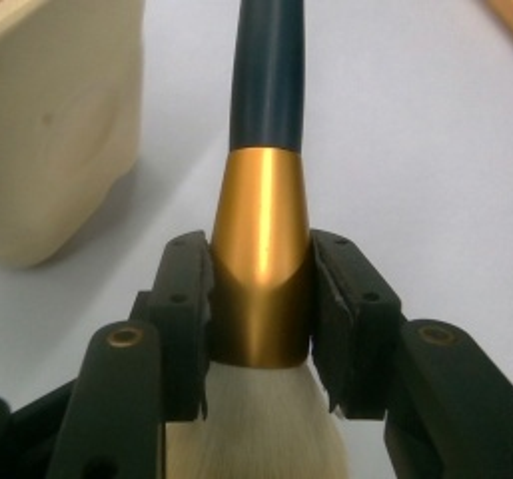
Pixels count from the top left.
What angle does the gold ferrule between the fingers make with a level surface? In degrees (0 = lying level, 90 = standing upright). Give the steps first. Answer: Ends: upper column 259, row 148; lower column 264, row 368
Axis, lower to upper (right, down, forward): [-0.03, -1.00, 0.04]
Up: [0.26, -0.35, -0.90]
Result: 18 degrees
